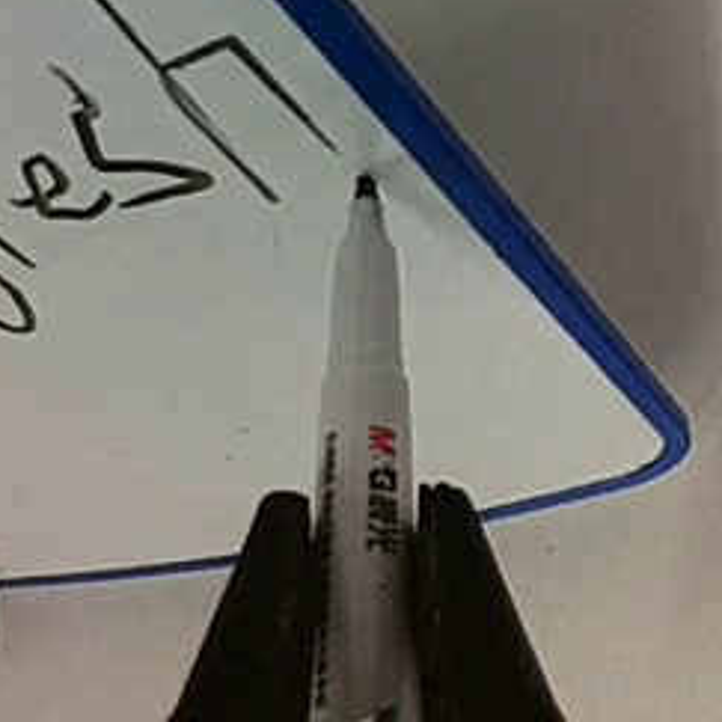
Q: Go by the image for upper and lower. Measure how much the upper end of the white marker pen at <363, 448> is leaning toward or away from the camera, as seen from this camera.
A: 48° away.
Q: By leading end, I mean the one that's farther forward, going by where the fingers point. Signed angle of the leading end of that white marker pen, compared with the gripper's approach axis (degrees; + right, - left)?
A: 1
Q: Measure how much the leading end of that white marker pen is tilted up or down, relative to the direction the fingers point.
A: 4° down.
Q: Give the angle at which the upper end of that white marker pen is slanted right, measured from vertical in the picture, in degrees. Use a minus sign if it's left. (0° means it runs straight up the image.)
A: 1
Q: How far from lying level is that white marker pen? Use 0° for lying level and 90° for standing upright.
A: 31°.
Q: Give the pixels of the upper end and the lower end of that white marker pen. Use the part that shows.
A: <368, 176> and <358, 721>
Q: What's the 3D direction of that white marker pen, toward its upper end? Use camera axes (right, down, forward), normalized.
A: (0.02, -0.66, 0.75)
